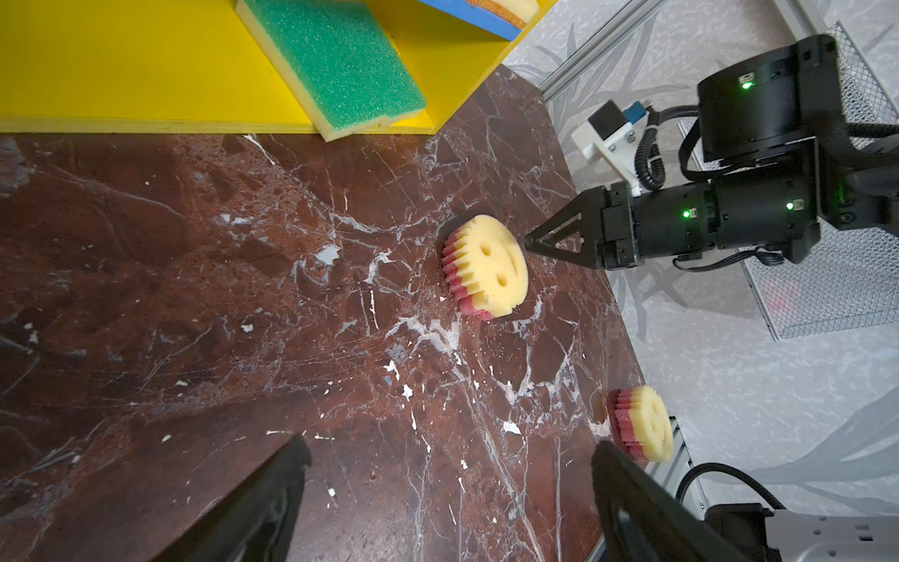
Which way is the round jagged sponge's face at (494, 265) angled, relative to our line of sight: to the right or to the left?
right
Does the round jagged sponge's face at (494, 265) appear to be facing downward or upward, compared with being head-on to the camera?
up
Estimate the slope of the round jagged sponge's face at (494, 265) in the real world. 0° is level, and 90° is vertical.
2 deg
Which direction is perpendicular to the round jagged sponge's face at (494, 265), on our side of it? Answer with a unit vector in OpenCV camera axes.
(0.61, -0.32, -0.73)
